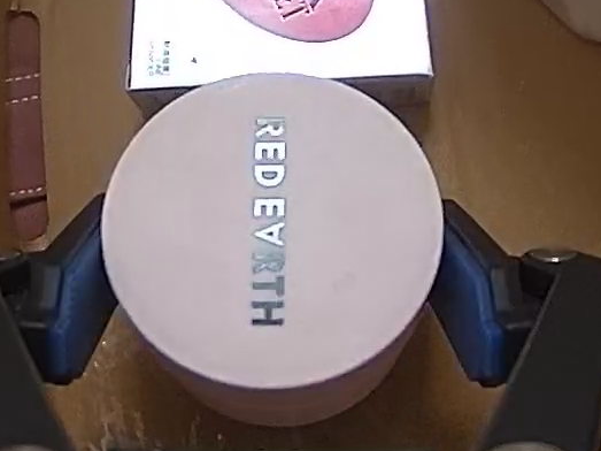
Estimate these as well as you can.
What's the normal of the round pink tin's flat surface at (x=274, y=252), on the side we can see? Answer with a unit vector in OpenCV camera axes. x=0.00, y=-0.35, z=-0.94
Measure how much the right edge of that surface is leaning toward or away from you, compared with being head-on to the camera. toward by 2°
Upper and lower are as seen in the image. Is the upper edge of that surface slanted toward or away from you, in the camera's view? away
